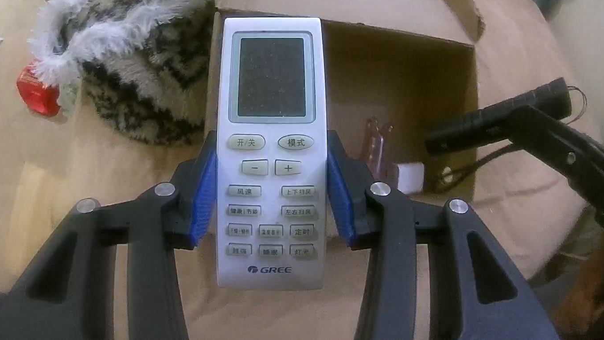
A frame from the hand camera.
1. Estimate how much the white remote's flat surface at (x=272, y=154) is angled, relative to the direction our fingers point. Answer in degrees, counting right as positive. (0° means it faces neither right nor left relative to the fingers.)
0
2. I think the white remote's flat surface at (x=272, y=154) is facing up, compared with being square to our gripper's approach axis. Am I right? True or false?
true
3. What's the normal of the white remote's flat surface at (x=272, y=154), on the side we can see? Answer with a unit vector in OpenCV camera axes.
[0.11, 0.05, -0.99]
